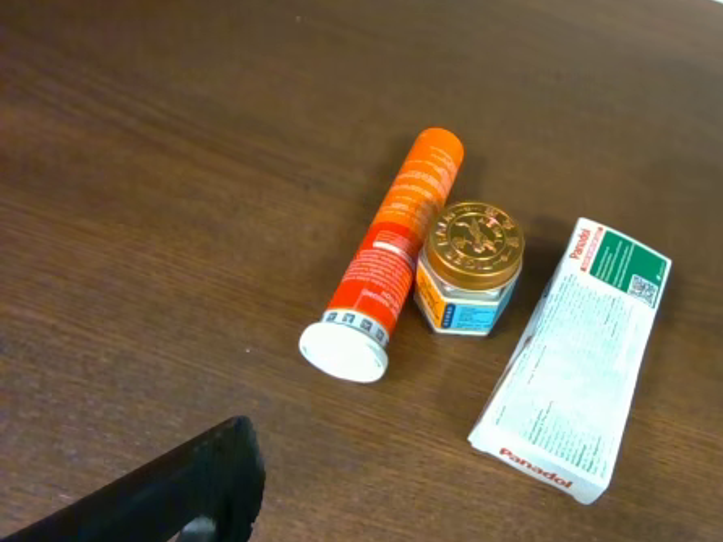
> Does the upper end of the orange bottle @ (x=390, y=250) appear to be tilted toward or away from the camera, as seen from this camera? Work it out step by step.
Ends: upper (x=448, y=131); lower (x=331, y=375)
Axis, lower to upper (right, down, forward): [0.36, -0.74, 0.57]
Result: Away from the camera.
